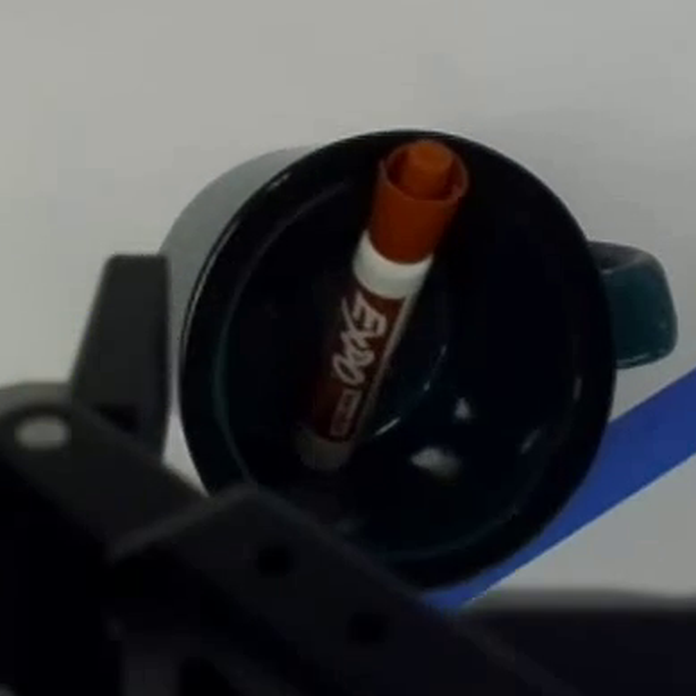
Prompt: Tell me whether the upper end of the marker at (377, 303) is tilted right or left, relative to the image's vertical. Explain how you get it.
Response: Ends: upper (438, 140); lower (315, 470)
Result: Right

